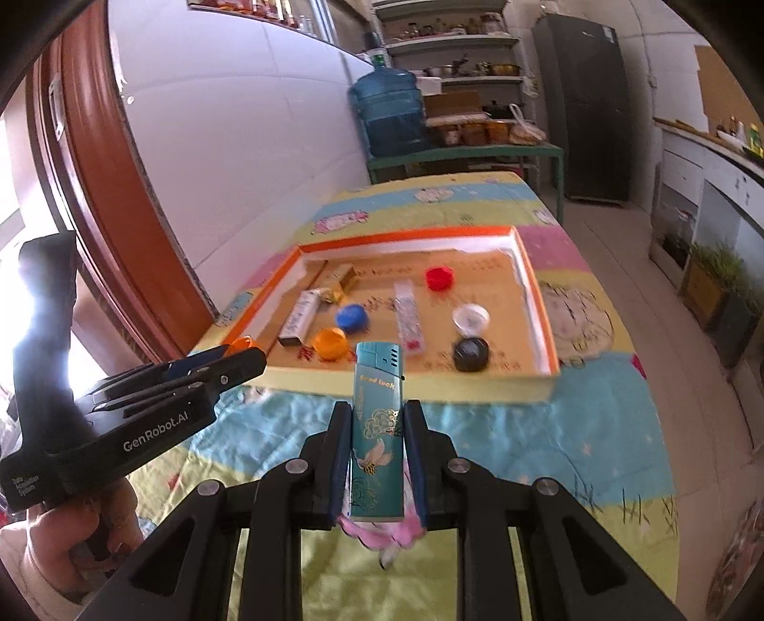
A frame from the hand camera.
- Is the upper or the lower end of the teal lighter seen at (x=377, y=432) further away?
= upper
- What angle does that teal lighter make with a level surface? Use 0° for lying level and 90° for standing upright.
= 14 degrees
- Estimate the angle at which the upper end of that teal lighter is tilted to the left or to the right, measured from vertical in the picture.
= 0 degrees
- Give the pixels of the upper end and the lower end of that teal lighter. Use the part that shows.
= (x=378, y=342) and (x=376, y=521)
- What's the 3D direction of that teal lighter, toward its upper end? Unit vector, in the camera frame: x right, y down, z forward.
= (0.00, -0.80, 0.60)
